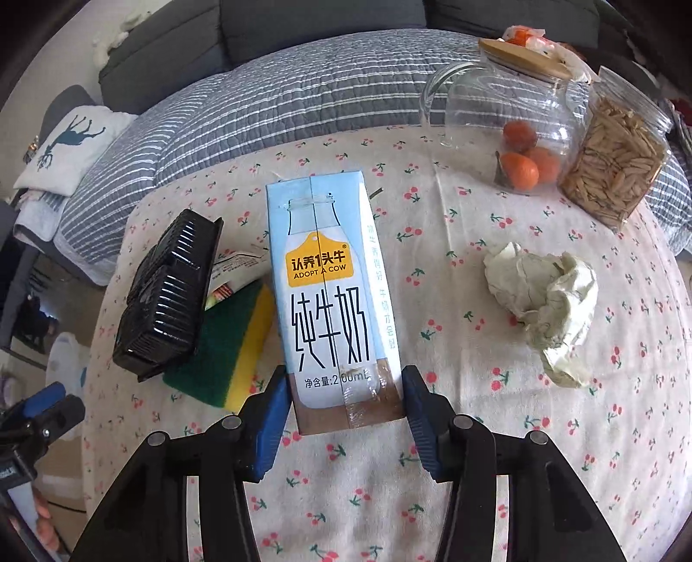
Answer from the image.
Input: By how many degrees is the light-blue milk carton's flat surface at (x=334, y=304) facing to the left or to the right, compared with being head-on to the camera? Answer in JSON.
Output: {"direction": "left", "degrees": 5}
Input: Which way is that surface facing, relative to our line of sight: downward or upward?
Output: up
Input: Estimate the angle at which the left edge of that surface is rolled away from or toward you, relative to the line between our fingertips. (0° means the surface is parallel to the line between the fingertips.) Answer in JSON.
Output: {"direction": "away", "degrees": 2}
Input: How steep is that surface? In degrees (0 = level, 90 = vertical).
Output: 17 degrees
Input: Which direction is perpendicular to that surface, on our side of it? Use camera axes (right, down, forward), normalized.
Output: x=-0.04, y=-0.23, z=-0.97
